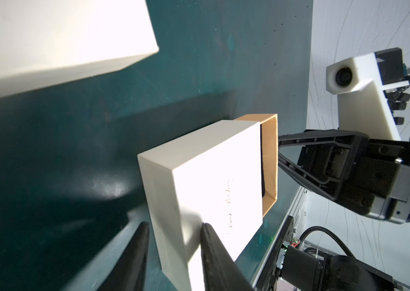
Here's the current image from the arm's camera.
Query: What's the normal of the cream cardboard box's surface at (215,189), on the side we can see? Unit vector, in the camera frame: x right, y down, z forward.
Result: [0.74, 0.11, -0.66]
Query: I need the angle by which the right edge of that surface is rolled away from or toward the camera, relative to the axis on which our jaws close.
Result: 38° away
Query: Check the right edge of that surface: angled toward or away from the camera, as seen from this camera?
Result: away
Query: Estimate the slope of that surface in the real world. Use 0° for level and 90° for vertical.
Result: 4°
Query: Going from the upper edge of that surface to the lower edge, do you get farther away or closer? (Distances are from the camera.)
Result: farther away
